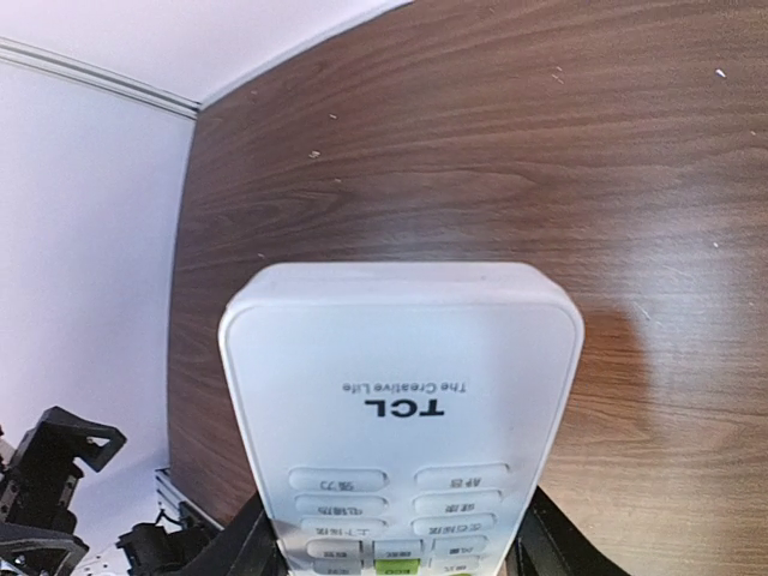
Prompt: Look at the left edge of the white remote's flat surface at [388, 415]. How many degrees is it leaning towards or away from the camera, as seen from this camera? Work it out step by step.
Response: Normal (right, down, forward): x=0.01, y=0.37, z=-0.93
Result: 2 degrees towards.

